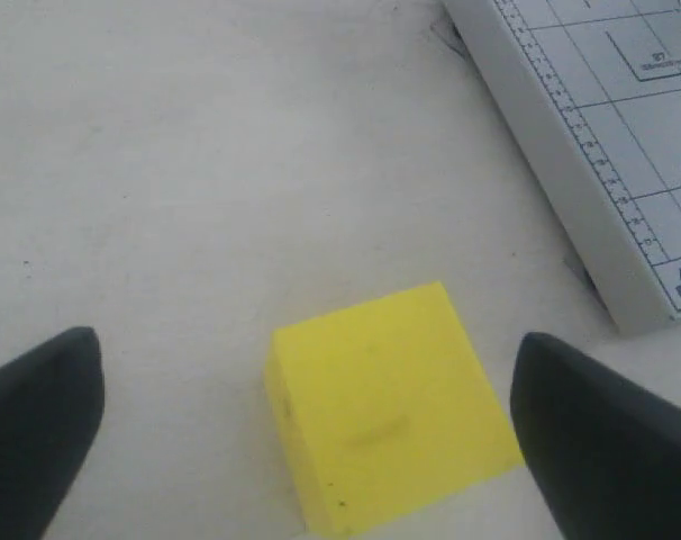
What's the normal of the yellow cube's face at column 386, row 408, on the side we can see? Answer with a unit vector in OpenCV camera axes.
(0.15, -0.41, -0.90)
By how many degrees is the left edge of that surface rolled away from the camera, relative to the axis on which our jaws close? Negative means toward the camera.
-4
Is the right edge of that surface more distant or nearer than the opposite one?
More distant
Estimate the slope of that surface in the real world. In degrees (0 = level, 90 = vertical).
1°
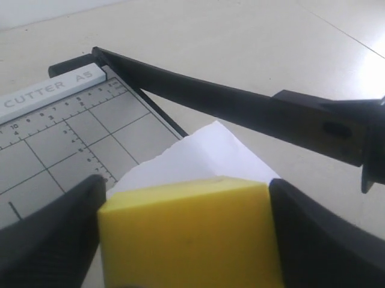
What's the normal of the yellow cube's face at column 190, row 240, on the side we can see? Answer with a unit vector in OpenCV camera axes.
(0.23, -0.16, -0.96)
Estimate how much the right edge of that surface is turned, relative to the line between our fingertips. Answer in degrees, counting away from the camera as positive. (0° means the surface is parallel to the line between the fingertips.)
11
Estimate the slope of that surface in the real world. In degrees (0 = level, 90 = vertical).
26°
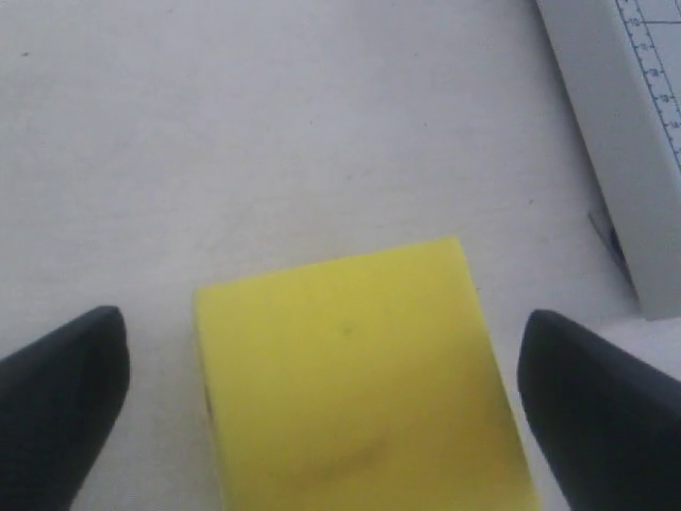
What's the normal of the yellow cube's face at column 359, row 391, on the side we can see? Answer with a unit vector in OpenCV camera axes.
(0.24, -0.27, -0.93)
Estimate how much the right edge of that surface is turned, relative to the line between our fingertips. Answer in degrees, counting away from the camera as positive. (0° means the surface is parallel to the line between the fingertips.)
11
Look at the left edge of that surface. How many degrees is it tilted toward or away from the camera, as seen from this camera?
Toward by 16°
